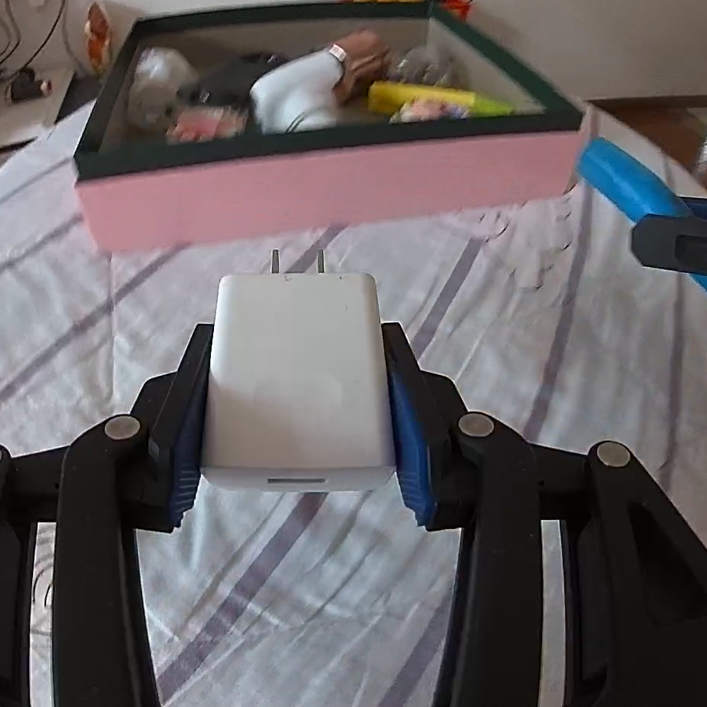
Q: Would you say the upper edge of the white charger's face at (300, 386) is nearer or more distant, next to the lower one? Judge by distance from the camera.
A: more distant
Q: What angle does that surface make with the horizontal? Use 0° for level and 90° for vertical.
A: 8°
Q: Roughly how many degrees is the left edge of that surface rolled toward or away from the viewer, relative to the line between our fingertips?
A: 2° away from the viewer
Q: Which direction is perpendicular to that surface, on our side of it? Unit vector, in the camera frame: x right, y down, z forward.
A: x=0.09, y=-0.43, z=-0.90
